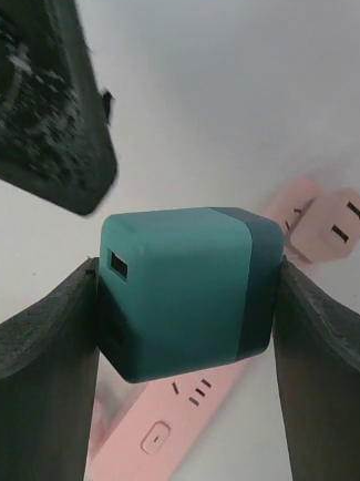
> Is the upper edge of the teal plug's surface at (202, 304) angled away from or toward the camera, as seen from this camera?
Toward the camera.
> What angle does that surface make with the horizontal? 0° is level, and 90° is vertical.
31 degrees.
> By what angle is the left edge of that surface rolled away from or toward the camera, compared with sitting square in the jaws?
27 degrees toward the camera.
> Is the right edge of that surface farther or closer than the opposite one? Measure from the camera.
Farther.
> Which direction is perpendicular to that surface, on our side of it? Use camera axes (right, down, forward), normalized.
x=0.43, y=0.30, z=-0.85
